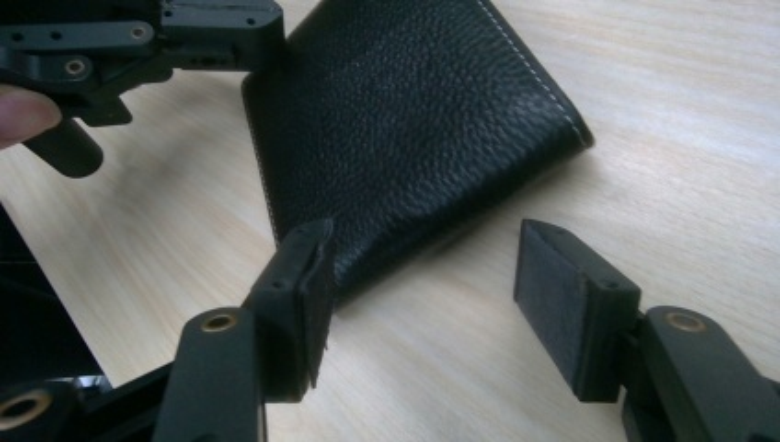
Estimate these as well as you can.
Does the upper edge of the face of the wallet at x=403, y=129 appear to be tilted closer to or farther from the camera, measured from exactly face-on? farther
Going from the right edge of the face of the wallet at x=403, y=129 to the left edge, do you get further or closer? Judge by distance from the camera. further
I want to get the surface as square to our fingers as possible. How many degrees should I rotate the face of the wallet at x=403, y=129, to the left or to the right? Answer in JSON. {"turn": "right", "degrees": 37}
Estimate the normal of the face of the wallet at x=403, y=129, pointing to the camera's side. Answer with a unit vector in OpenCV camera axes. (-0.53, -0.18, -0.83)
